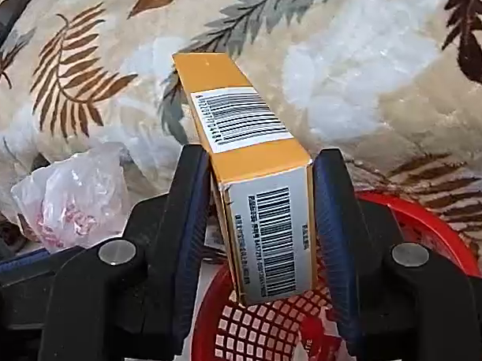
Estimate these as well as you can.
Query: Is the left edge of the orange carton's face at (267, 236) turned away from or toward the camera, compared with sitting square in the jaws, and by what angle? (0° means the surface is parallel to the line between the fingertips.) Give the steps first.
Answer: Normal (right, down, forward): (0.10, 0.56, -0.82)
Line between the fingertips: (1.00, 0.01, -0.03)
Result: 8° toward the camera
